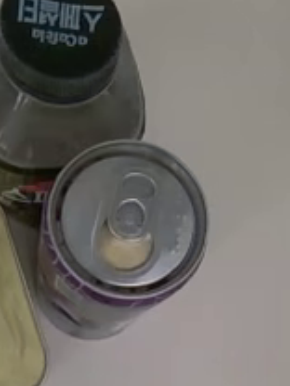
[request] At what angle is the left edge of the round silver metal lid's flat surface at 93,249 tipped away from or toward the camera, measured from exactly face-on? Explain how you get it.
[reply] Normal (right, down, forward): x=0.11, y=-0.16, z=-0.98
Result: toward by 3°
